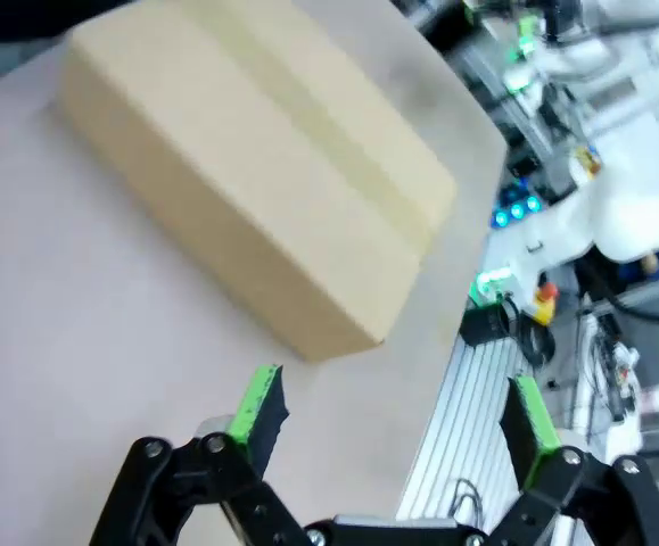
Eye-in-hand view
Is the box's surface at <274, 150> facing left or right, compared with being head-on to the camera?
right
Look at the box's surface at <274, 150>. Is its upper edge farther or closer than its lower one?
farther
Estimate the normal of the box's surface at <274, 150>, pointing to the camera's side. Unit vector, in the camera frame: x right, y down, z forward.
x=0.57, y=-0.31, z=-0.76
